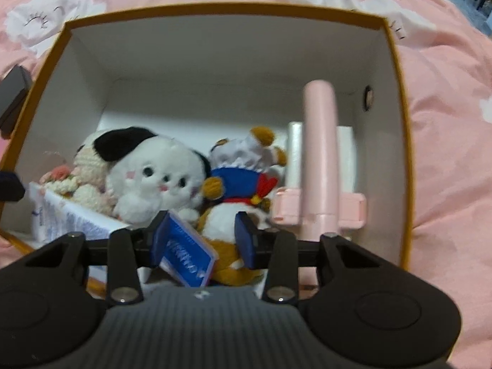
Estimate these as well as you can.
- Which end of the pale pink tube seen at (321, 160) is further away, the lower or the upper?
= The upper end.
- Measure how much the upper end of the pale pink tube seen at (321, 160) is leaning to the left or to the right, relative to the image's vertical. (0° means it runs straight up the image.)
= 0 deg.
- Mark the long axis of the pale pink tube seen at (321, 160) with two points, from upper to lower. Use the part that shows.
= (317, 80) and (317, 240)
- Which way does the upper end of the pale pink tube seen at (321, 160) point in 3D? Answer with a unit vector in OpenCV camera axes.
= x=0.13, y=-0.94, z=0.32
